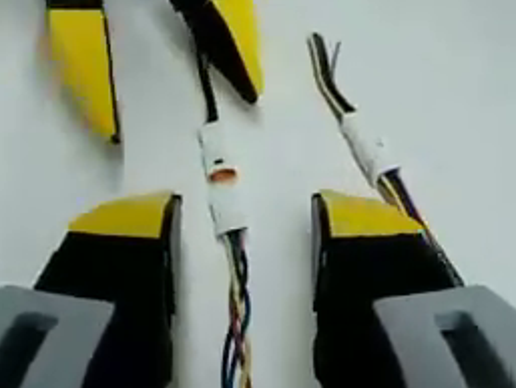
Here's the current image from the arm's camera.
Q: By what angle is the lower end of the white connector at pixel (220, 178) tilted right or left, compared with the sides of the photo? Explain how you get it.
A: Ends: lower (234, 233); upper (206, 123)
Result: Right by 14°
